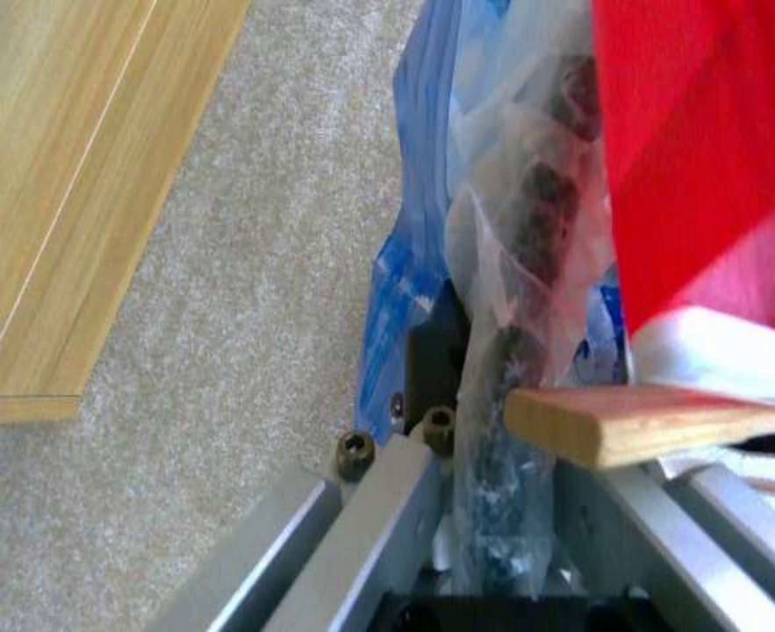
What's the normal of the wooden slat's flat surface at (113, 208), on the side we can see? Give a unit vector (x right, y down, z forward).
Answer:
x=0.90, y=0.42, z=-0.14
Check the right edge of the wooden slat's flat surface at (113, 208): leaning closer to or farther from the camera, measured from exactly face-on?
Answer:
farther
